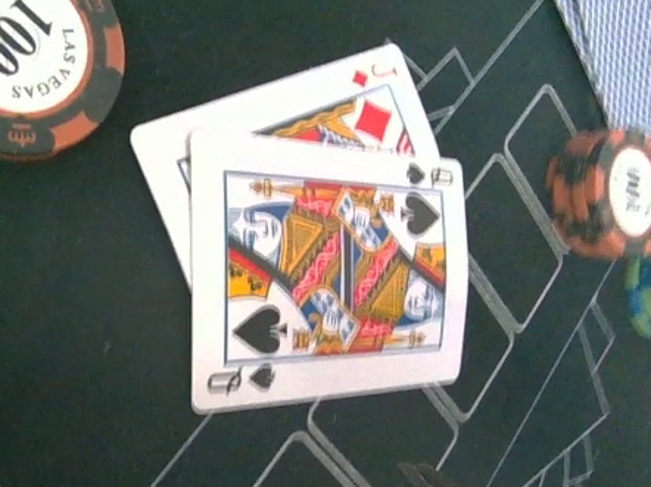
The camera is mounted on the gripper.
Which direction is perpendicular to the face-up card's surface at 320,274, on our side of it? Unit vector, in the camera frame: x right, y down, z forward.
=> x=0.62, y=-0.07, z=-0.78
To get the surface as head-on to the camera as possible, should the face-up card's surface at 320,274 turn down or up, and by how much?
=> turn it down by 2°
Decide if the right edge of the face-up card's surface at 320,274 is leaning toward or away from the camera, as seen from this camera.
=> away
